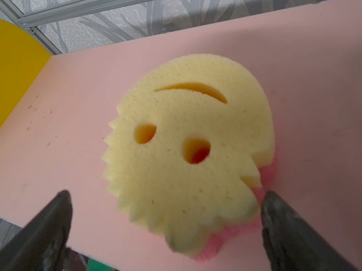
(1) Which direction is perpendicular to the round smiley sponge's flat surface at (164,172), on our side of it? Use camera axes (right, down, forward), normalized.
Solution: [-0.28, -0.41, -0.87]
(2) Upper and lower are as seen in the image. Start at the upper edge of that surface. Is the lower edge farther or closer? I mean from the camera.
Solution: Closer
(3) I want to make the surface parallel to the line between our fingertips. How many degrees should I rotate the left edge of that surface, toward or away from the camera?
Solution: Turn it toward the camera by 20°
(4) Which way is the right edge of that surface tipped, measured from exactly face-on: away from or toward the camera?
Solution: Toward the camera
